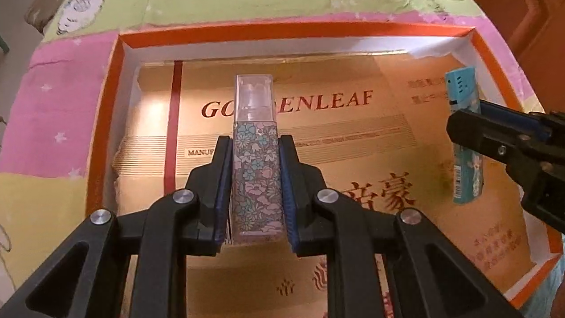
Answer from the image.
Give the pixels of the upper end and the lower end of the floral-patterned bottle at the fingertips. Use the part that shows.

column 255, row 74 and column 256, row 244

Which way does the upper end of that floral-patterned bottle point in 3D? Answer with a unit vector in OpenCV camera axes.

x=-0.05, y=-0.94, z=0.35

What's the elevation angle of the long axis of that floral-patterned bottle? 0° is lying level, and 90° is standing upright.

0 deg.

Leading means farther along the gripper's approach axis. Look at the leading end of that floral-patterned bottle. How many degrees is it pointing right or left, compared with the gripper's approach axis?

0 deg.

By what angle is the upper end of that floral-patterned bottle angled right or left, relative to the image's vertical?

0 deg.

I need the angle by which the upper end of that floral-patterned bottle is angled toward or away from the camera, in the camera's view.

23 deg away from the camera.

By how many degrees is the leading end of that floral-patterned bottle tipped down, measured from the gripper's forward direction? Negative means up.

-36

